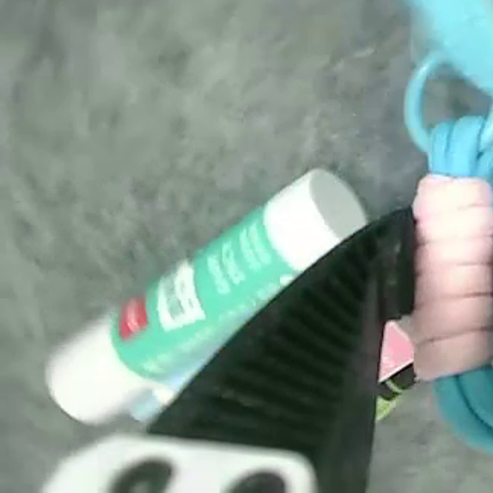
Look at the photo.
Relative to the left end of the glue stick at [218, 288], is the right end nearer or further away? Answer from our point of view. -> nearer
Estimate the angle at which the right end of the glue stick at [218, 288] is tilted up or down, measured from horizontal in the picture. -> 37 degrees up
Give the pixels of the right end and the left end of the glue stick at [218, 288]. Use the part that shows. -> [349, 188] and [61, 409]
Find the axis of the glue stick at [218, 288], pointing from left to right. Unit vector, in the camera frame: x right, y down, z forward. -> [0.65, -0.52, -0.55]
